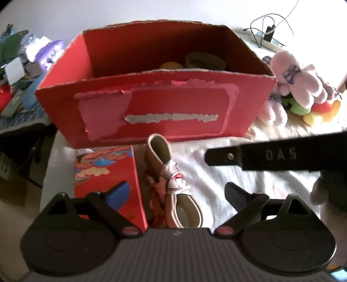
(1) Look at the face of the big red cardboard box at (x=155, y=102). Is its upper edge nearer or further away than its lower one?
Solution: nearer
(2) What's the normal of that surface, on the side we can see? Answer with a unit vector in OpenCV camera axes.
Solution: x=0.12, y=0.84, z=-0.53
